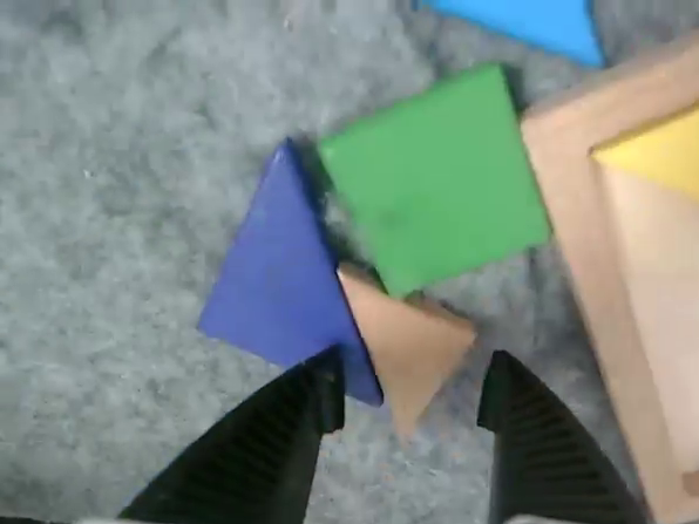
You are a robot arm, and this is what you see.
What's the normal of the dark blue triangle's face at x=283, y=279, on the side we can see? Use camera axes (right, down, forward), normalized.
(-0.09, 0.45, -0.89)
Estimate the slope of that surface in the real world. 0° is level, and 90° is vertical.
2°
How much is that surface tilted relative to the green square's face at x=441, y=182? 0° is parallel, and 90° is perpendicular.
2°
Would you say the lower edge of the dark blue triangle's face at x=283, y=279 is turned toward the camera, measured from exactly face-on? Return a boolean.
False
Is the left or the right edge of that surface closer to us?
Right
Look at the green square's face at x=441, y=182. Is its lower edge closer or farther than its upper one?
Farther
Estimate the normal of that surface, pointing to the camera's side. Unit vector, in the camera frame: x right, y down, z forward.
(-0.07, 0.44, -0.89)
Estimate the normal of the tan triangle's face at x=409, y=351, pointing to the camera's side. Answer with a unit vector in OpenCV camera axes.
(-0.07, 0.46, -0.89)
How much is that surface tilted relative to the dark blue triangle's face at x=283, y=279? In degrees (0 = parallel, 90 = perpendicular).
1°
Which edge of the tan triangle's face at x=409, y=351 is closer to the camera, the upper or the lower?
Upper
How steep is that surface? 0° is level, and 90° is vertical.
2°
